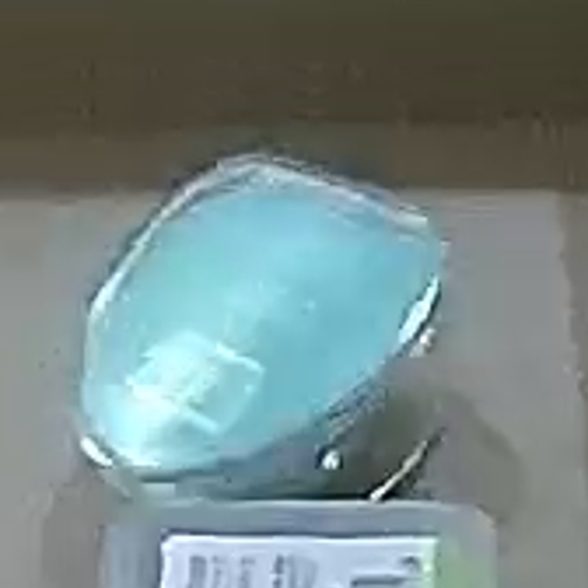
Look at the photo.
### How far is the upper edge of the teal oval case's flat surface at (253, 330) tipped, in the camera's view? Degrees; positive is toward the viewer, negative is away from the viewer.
-47

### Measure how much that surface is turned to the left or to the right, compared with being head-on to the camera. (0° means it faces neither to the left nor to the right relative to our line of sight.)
To the left by 2 deg

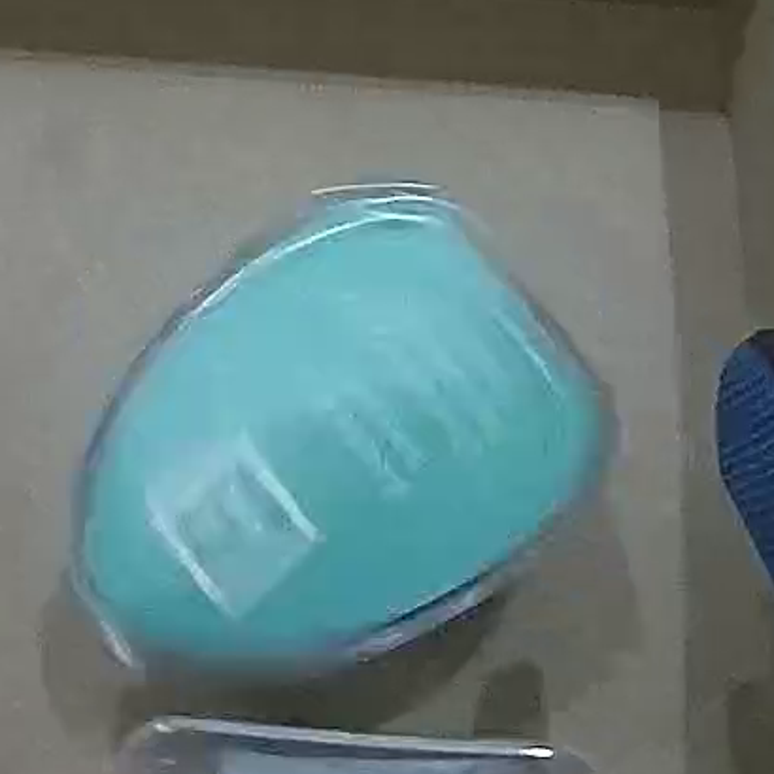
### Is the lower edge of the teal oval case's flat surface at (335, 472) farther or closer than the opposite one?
Closer

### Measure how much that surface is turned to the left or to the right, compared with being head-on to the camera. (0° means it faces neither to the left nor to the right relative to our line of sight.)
To the right by 3 deg

